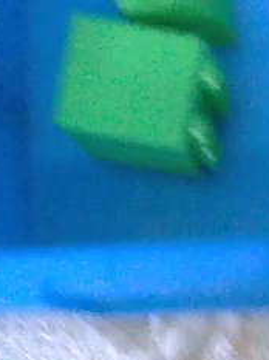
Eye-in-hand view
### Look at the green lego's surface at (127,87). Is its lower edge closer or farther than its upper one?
Closer

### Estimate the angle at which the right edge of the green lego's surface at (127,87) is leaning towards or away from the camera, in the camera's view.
16° towards the camera

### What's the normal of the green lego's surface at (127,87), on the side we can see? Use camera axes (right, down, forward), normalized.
[-0.25, -0.21, -0.94]

